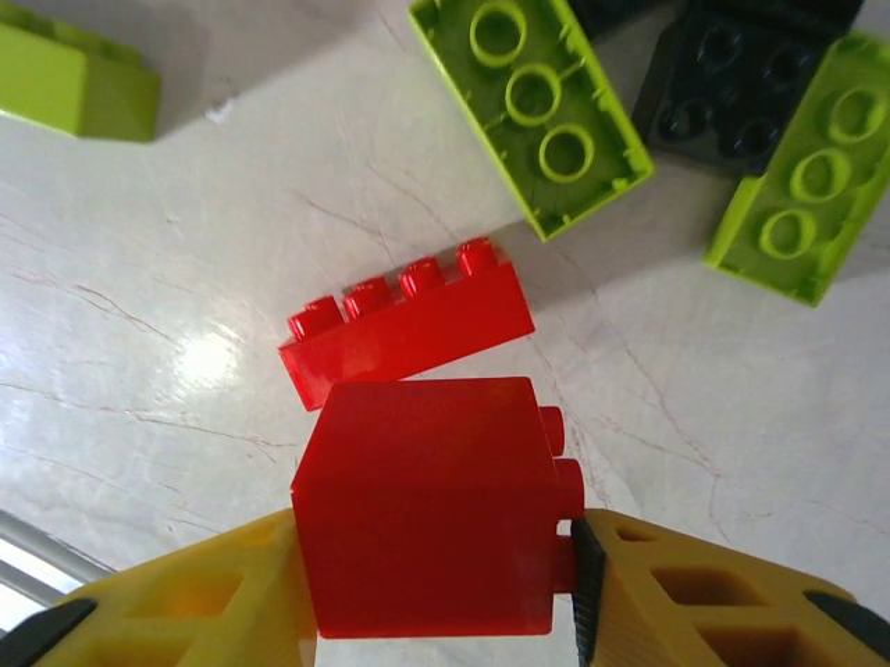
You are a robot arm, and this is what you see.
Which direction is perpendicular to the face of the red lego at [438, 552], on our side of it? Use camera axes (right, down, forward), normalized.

[0.02, 0.33, -0.94]

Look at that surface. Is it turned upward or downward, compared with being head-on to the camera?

Downward

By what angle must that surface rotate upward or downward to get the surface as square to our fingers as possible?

Turn it 7° downward

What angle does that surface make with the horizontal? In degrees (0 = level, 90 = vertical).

4°

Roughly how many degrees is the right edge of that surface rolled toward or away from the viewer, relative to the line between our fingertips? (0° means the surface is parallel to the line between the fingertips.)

1° away from the viewer

